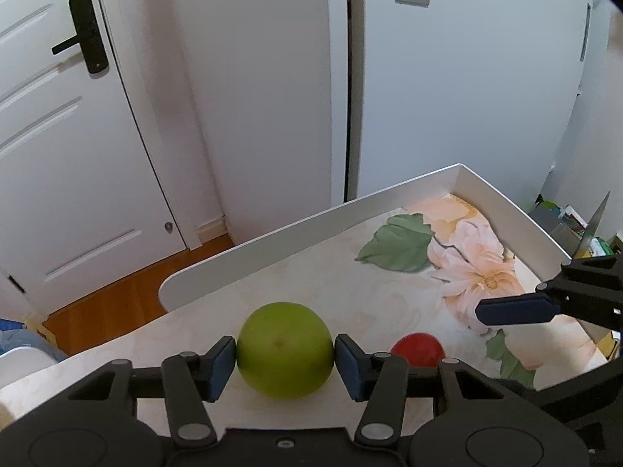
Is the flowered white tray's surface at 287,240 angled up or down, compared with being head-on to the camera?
down
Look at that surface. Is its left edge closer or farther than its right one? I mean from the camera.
closer
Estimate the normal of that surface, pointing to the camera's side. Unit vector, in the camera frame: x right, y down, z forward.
(0.48, 0.54, -0.69)
